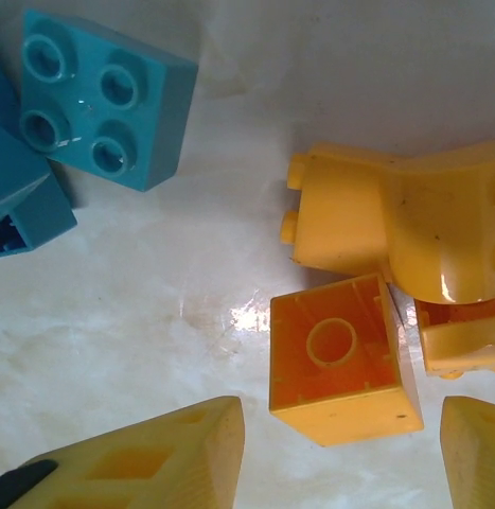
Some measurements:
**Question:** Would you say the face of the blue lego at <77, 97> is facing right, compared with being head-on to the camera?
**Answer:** No.

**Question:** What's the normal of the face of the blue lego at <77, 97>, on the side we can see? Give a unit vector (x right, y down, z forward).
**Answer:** [-0.20, 0.41, -0.89]

